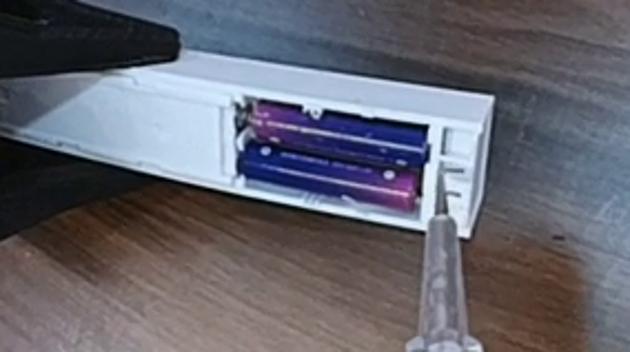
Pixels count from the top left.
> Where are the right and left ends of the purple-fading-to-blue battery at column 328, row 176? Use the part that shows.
column 420, row 194 and column 238, row 157
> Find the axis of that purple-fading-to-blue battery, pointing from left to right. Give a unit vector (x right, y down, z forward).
[0.94, 0.19, -0.28]
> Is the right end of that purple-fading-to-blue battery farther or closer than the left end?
closer
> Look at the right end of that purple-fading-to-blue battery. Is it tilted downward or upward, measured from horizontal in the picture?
downward
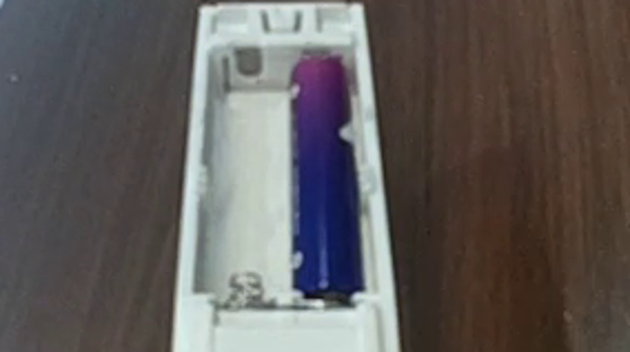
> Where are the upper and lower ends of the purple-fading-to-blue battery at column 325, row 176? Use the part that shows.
column 321, row 56 and column 327, row 296
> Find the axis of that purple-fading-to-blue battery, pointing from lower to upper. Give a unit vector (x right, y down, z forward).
[-0.01, -0.83, 0.56]
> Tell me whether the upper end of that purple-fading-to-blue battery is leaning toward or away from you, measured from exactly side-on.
away from me
